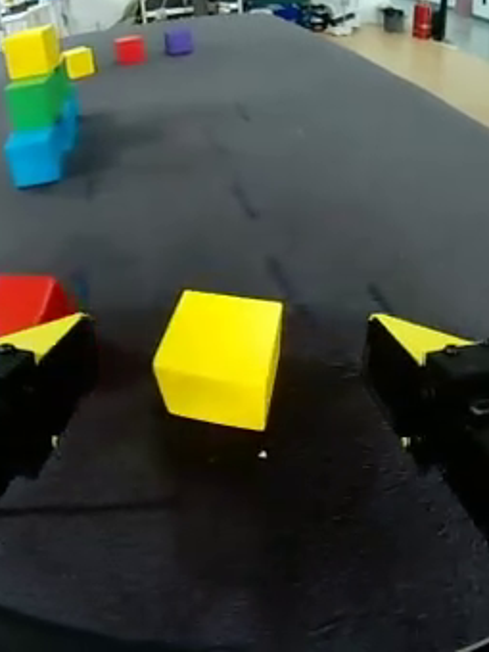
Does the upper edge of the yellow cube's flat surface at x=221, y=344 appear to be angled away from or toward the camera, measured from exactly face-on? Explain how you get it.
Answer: Normal (right, down, forward): [-0.04, -0.61, -0.79]
Result: away from the camera
